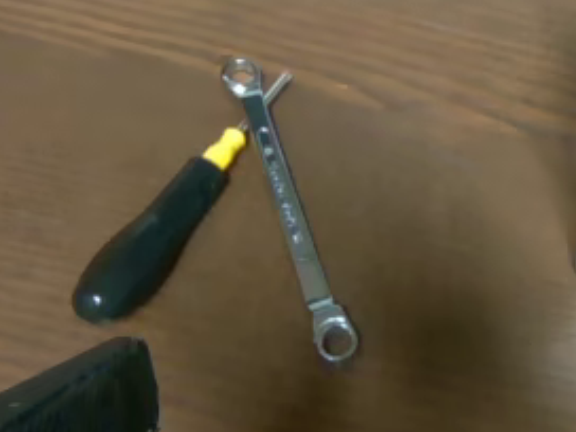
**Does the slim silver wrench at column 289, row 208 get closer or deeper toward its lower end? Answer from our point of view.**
Closer

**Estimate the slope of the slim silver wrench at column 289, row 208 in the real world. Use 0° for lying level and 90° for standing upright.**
1 degree

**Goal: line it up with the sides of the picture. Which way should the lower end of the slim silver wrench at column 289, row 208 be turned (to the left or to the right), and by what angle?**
Turn it left by 19 degrees

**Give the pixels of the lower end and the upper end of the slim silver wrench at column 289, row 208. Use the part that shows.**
column 341, row 362 and column 238, row 56

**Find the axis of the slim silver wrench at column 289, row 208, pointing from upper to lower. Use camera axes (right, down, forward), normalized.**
[0.28, 0.81, -0.52]

